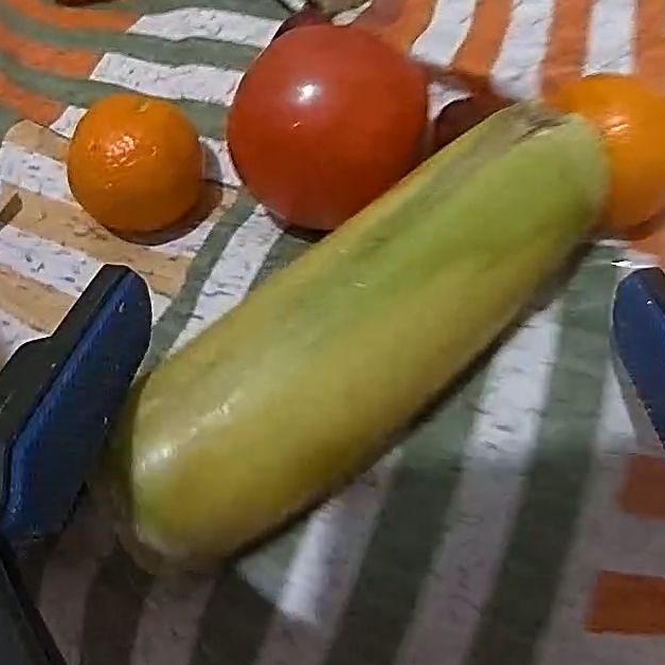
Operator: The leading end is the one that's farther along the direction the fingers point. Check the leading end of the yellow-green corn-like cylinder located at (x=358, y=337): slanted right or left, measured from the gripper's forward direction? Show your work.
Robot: Ends: right (x=583, y=119); left (x=118, y=534)
Axis, left to right (right, down, forward): x=0.74, y=-0.66, z=0.13
Fingers: x=0.06, y=-0.57, z=0.82
Result: right
